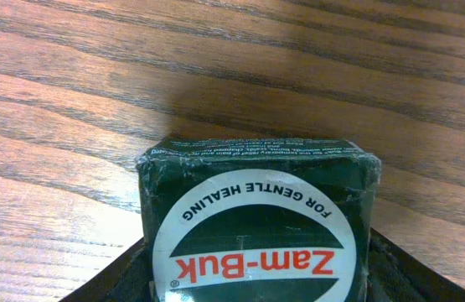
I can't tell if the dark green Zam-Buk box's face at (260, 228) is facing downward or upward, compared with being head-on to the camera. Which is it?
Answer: down
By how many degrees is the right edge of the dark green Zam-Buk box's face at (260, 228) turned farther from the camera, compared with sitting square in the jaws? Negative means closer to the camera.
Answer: 3
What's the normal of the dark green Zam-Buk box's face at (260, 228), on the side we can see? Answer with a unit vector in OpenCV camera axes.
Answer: (-0.02, 0.16, -0.99)
